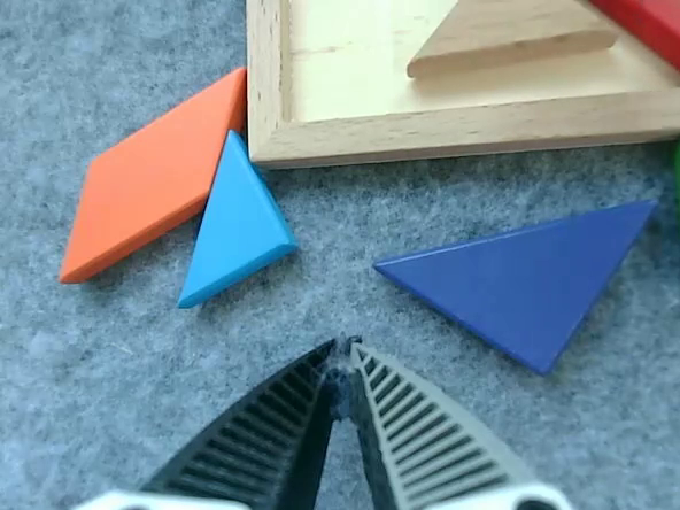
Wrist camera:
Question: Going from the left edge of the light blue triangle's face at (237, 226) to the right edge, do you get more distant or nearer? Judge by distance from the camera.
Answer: nearer

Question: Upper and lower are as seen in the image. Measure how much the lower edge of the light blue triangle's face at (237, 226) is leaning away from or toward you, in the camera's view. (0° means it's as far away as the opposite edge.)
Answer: 10 deg toward

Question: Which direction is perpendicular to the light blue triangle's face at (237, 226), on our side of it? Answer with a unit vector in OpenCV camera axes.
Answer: (-0.22, -0.11, -0.97)

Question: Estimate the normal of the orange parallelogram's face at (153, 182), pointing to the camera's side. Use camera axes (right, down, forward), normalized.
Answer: (-0.23, -0.11, -0.97)

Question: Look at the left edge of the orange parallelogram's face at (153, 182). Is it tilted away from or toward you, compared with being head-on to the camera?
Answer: away

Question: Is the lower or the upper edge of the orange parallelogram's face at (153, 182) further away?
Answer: upper

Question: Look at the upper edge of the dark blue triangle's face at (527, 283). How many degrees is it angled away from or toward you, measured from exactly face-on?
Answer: 3 deg away

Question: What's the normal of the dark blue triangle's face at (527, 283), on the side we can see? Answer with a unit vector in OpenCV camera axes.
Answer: (-0.22, -0.11, -0.97)

